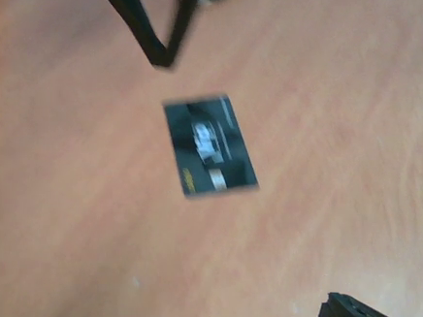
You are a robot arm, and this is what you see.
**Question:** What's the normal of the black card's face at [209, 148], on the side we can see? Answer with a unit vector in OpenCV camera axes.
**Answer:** [0.15, -0.52, -0.84]

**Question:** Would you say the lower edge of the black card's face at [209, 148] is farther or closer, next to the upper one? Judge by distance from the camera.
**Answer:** closer

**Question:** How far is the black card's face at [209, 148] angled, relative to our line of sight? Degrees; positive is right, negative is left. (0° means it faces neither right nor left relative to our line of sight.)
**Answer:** 10

